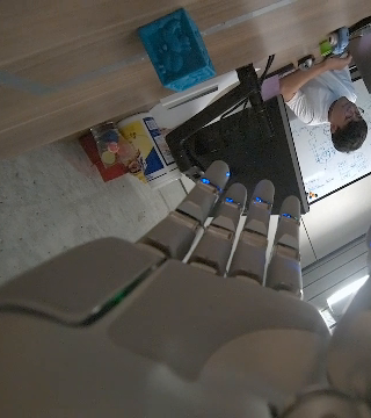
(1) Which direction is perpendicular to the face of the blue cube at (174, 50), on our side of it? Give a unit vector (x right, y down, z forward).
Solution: (-0.28, 0.26, -0.92)
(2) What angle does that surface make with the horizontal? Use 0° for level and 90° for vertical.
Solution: 89°
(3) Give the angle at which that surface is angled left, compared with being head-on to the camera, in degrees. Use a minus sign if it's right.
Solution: 17
